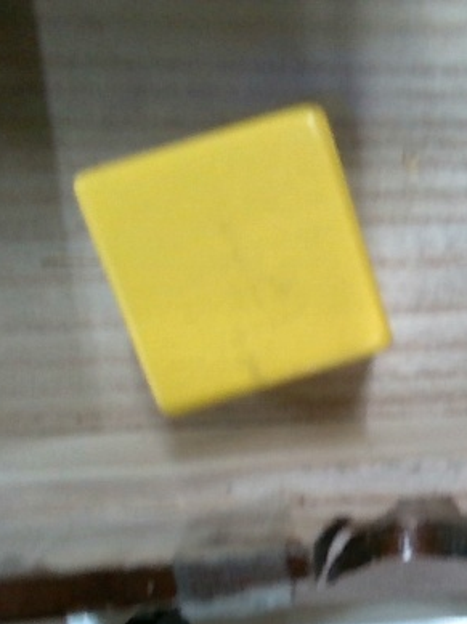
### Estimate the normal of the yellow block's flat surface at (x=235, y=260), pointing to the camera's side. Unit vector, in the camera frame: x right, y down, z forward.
[-0.19, 0.08, -0.98]

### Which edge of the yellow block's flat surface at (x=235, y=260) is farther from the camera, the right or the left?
left

